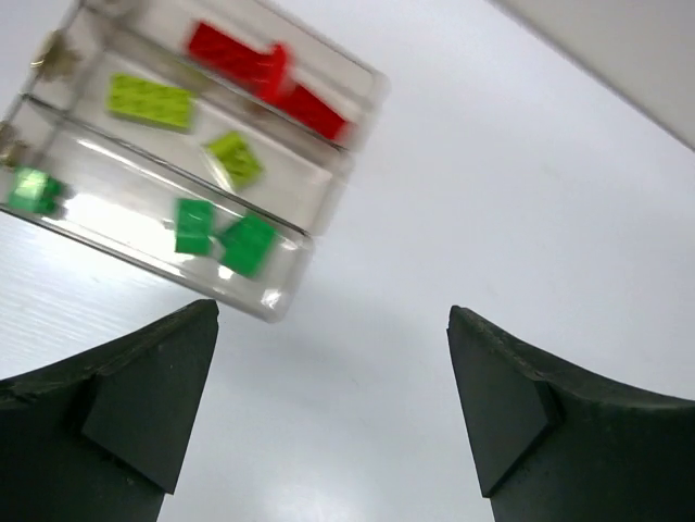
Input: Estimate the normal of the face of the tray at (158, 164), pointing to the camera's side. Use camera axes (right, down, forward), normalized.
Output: x=0.34, y=-0.02, z=-0.94
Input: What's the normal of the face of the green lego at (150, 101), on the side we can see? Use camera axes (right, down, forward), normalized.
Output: x=0.33, y=-0.01, z=-0.94
